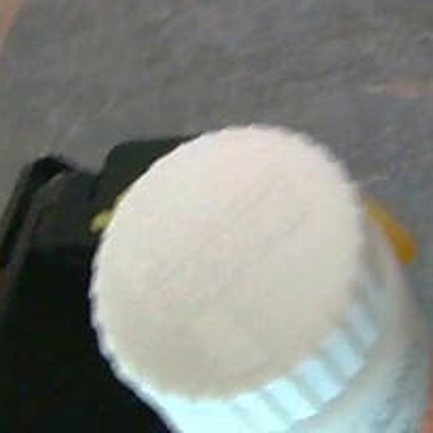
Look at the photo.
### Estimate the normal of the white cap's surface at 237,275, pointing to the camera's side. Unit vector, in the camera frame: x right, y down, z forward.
x=-0.31, y=-0.43, z=-0.85

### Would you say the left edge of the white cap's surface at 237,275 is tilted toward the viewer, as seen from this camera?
no

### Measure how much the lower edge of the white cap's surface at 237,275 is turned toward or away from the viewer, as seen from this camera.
23° toward the viewer

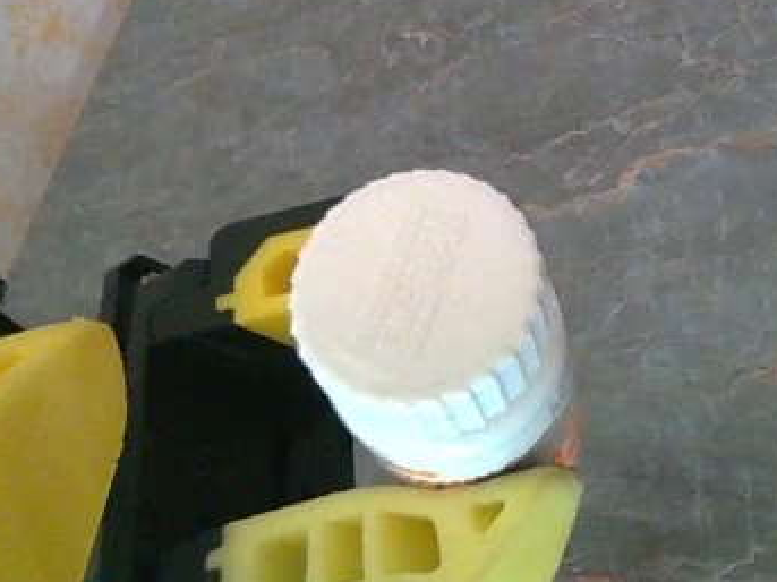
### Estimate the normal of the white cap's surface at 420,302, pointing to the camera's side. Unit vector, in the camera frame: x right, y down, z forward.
x=-0.22, y=-0.39, z=-0.89

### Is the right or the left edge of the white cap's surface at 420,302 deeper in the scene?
the left edge

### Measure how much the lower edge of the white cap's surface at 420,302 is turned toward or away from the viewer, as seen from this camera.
23° toward the viewer

